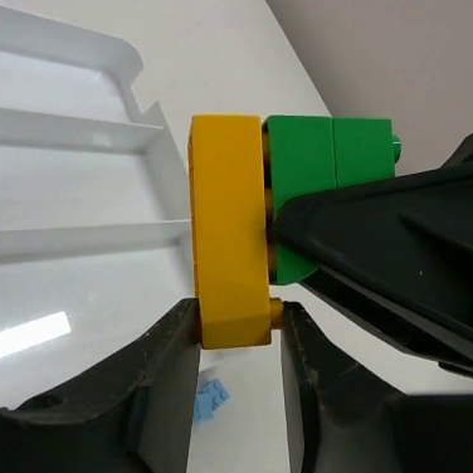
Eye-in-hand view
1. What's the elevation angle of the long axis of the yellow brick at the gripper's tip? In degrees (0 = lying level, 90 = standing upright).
24 degrees
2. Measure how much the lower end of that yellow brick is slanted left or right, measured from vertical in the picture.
Right by 3 degrees
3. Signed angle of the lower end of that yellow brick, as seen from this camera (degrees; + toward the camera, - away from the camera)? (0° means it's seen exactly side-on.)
2
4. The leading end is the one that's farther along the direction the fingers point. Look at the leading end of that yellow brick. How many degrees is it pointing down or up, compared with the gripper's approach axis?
Up by 40 degrees
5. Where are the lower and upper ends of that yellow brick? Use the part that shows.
(236, 347) and (223, 115)
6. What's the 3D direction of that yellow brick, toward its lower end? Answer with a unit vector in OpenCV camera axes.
[0.05, 1.00, -0.02]
